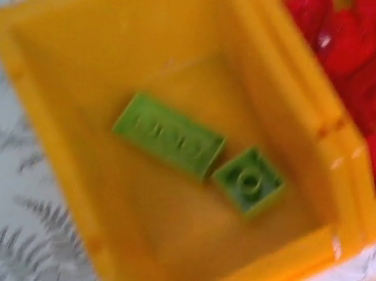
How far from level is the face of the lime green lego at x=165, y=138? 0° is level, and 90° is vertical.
4 degrees
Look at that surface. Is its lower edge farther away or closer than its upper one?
closer
